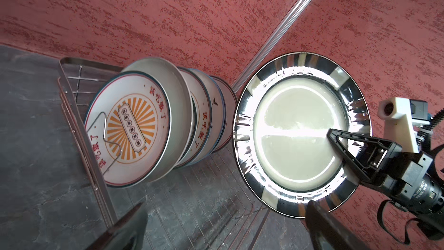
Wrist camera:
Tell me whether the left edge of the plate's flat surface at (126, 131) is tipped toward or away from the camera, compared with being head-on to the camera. away
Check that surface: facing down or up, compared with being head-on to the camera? up
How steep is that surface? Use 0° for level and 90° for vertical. 69°
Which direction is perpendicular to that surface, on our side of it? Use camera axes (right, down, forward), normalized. x=-0.27, y=-0.14, z=-0.95
